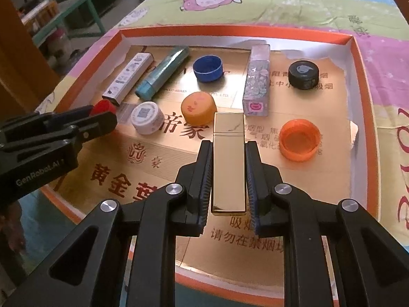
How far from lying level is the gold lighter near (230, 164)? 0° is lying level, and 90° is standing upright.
1 degree
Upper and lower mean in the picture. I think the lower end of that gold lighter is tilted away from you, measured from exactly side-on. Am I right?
Nope
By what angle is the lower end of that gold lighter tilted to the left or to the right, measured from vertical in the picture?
1 degree left
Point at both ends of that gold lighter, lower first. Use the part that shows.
(229, 215) and (230, 112)
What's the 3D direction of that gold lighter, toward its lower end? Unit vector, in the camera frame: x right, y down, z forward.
(-0.08, 0.91, -0.42)
